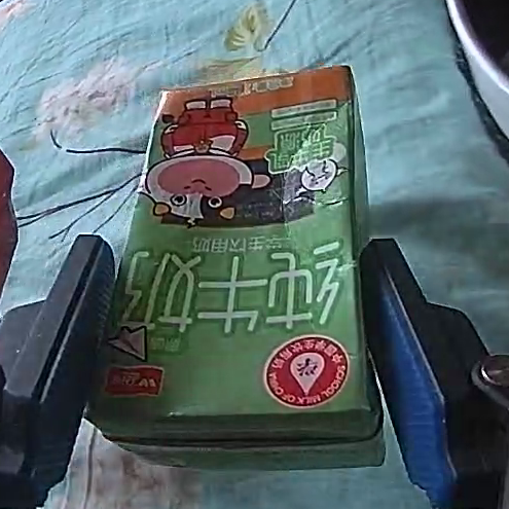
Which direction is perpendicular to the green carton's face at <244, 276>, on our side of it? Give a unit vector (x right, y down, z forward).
(-0.20, -0.51, -0.84)
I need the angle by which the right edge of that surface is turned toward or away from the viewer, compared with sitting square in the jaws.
Toward the viewer by 13 degrees.
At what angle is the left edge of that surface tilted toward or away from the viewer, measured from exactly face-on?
Away from the viewer by 14 degrees.
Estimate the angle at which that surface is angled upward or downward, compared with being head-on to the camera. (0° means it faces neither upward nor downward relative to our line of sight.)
Upward by 30 degrees.
